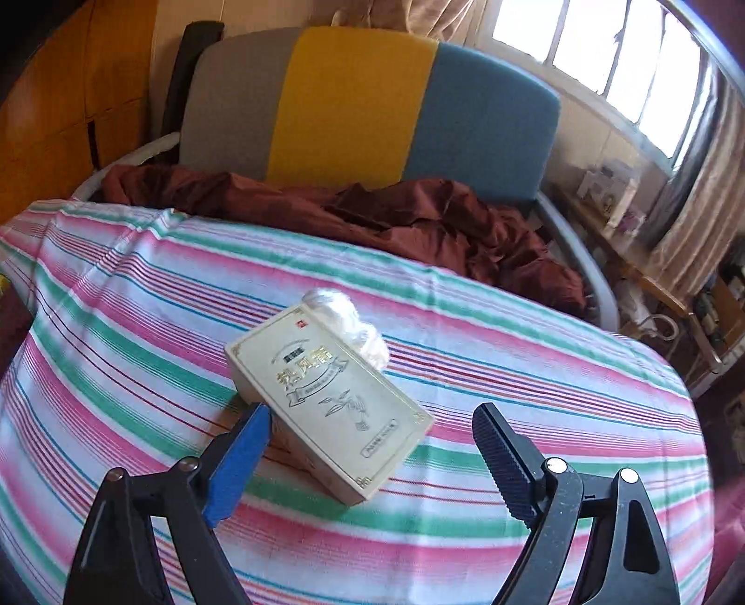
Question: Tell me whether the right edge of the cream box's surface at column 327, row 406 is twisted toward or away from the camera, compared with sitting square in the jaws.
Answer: away

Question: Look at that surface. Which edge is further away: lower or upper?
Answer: the upper edge

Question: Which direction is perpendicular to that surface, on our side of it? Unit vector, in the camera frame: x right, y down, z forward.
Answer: [0.20, -0.68, -0.71]

